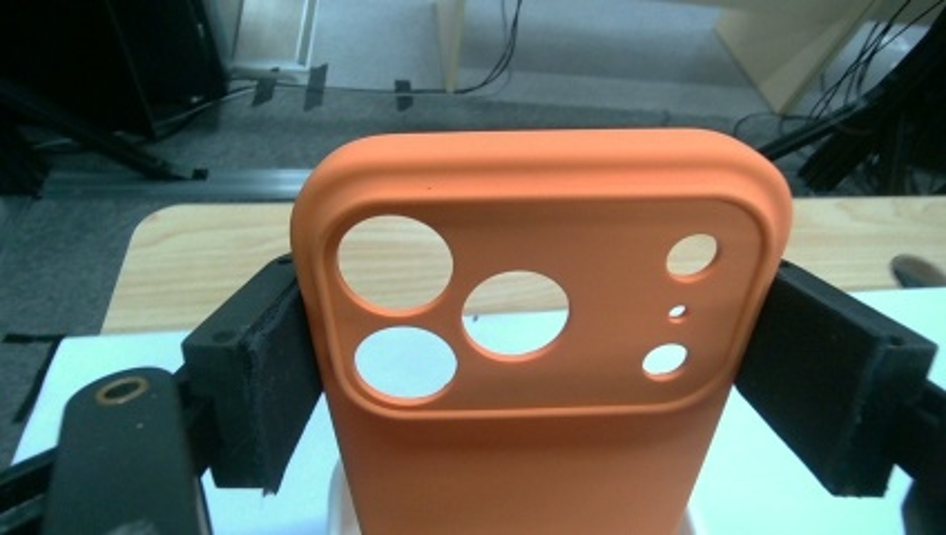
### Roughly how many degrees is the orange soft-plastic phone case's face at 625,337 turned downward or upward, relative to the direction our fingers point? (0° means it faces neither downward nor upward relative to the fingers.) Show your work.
Normal (right, down, forward): [0.01, 0.49, -0.87]
Fingers: [0.00, -0.30, 0.95]
Result: Down by 12°.

